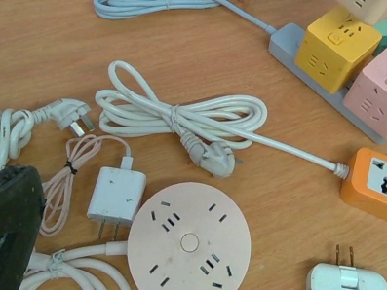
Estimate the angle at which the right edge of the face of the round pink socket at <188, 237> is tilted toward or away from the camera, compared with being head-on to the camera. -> away by 1°
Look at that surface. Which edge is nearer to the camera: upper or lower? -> lower
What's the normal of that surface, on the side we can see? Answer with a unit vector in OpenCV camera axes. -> [0.03, -0.43, -0.90]
